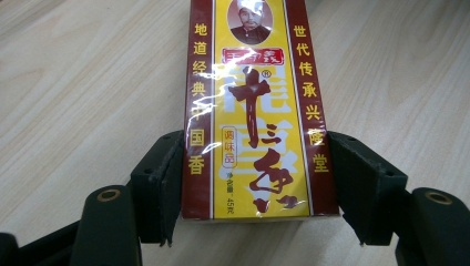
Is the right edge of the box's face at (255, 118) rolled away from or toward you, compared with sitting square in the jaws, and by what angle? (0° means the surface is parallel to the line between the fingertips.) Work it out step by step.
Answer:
Normal (right, down, forward): x=0.04, y=-0.35, z=-0.94
Line between the fingertips: x=1.00, y=0.00, z=0.00
Result: away from me by 2°
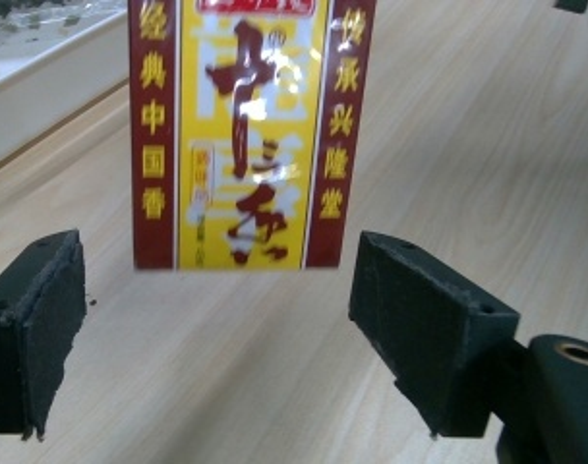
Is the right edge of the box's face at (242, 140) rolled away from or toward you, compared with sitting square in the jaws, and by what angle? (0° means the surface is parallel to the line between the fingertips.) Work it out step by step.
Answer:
Normal (right, down, forward): x=0.27, y=0.23, z=-0.94
Line between the fingertips: x=0.97, y=0.00, z=0.26
Result: away from me by 1°
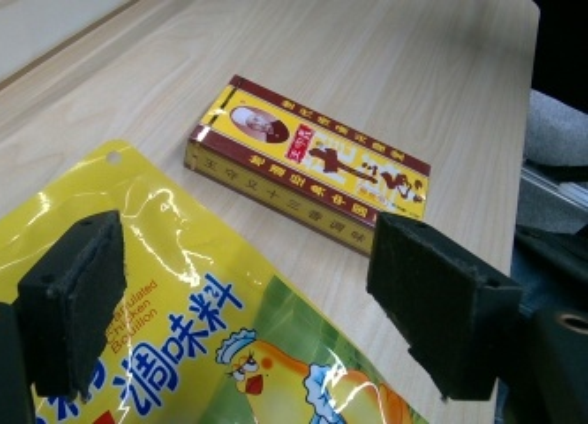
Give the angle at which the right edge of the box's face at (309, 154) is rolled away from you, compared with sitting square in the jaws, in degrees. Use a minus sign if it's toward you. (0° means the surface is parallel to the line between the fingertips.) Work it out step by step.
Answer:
Normal (right, down, forward): x=0.32, y=-0.52, z=-0.79
Line between the fingertips: x=0.98, y=0.00, z=0.20
Result: 9
